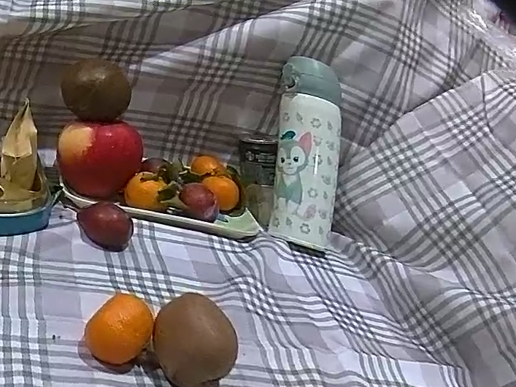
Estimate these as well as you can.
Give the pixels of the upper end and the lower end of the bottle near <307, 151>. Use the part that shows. <310, 58> and <297, 245>
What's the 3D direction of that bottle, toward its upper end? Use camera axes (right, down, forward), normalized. (0.17, -0.98, 0.06)
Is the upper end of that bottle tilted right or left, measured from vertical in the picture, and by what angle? 4 deg right.
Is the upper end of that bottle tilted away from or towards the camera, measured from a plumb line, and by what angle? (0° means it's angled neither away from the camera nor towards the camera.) 22 deg away from the camera.
